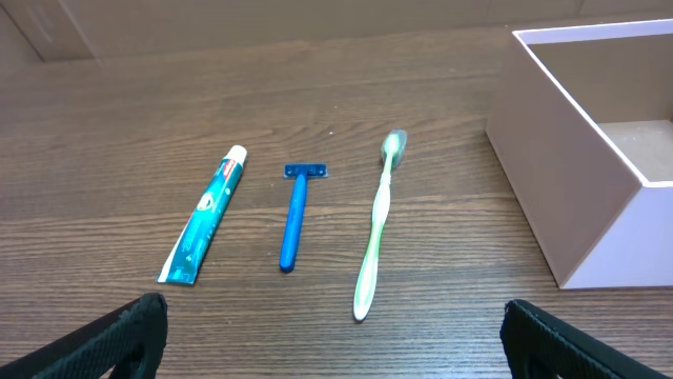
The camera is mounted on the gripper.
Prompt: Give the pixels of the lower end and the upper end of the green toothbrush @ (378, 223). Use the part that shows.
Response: (359, 321) and (396, 128)

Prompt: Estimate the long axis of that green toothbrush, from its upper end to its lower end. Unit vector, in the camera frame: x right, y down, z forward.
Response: [-0.23, 0.75, -0.62]

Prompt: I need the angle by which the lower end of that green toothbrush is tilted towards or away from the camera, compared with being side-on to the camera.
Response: 38° towards the camera

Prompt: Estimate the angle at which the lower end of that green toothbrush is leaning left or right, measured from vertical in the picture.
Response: 11° left

